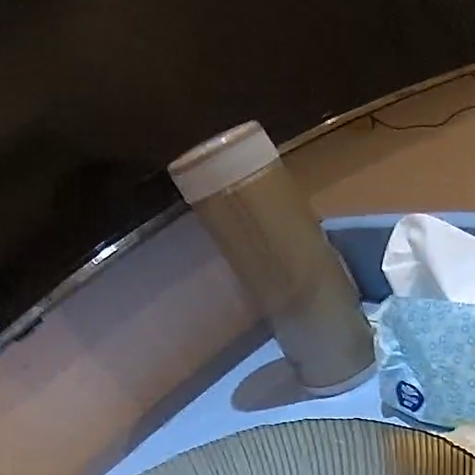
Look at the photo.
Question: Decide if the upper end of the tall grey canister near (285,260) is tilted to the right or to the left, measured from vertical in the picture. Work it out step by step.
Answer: Ends: upper (210,138); lower (353,387)
Result: to the left

